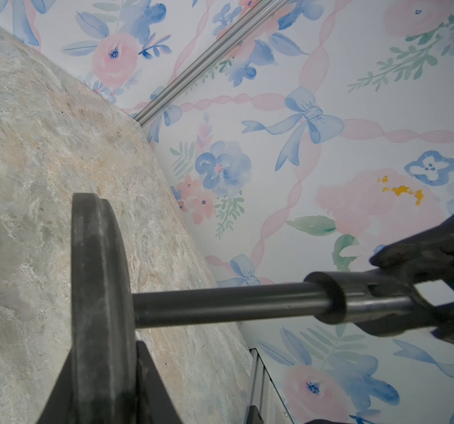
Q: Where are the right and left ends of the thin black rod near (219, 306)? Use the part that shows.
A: (331, 298) and (134, 312)
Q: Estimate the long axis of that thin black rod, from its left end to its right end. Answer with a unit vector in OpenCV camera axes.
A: [0.87, -0.04, 0.50]
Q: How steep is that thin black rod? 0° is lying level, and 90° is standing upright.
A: 45°
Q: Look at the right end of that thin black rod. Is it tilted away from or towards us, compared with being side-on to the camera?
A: away
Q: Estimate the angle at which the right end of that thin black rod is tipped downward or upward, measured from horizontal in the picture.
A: up by 4°
